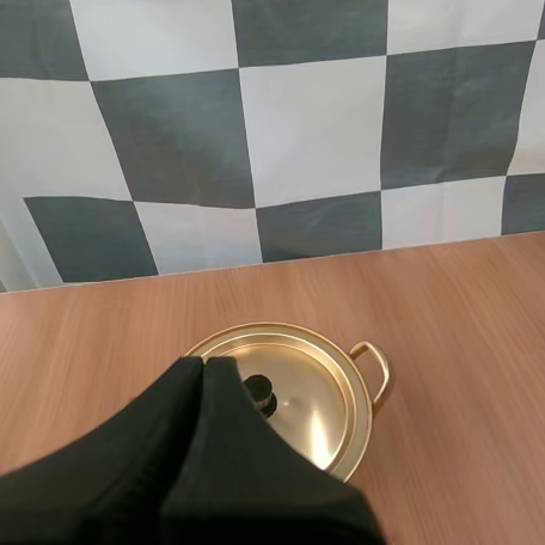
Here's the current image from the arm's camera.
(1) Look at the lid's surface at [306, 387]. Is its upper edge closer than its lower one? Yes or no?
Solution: no
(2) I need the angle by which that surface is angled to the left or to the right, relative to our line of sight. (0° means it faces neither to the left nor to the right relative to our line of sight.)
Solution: 6° left
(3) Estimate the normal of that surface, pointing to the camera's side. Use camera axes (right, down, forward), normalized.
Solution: x=-0.15, y=-0.68, z=-0.72
